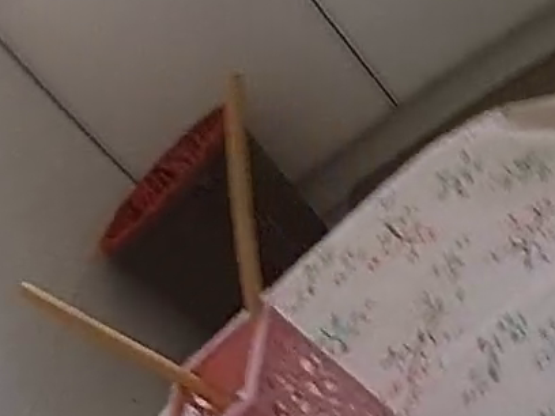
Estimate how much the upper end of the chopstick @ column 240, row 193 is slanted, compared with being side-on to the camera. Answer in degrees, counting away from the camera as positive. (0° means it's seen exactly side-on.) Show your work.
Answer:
Ends: upper column 233, row 72; lower column 255, row 313
Axis, lower to upper (right, down, forward): (-0.15, -0.99, 0.01)
Result: 2
